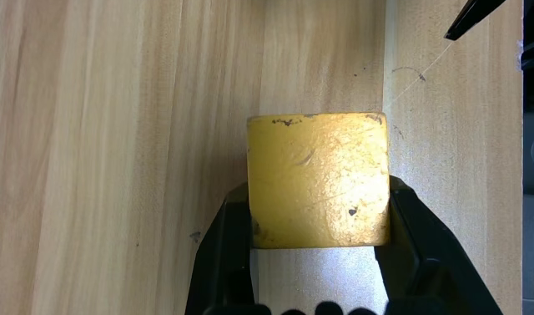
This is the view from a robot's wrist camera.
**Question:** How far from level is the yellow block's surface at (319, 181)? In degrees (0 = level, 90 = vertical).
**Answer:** 4°.

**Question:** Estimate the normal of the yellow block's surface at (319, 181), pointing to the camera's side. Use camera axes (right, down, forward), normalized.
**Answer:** (-0.06, -0.07, -1.00)

